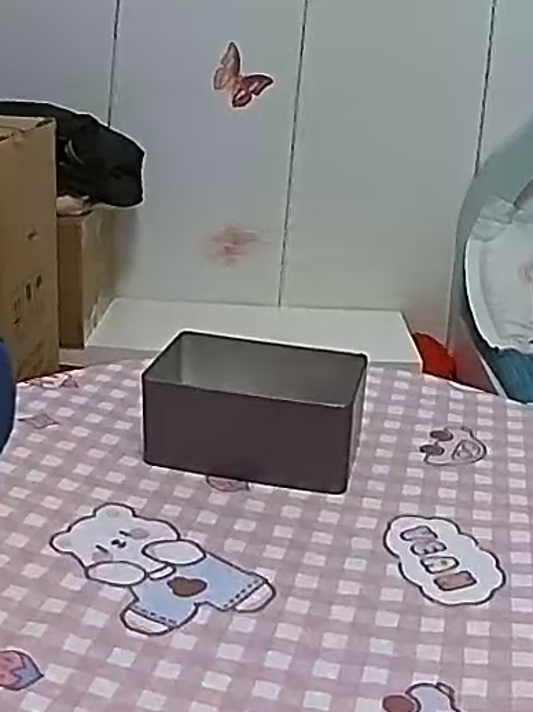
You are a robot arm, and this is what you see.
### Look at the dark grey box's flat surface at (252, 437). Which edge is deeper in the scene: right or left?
The left edge

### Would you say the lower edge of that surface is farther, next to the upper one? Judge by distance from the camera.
Yes

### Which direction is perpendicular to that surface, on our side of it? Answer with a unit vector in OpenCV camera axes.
[-0.21, 0.36, -0.91]

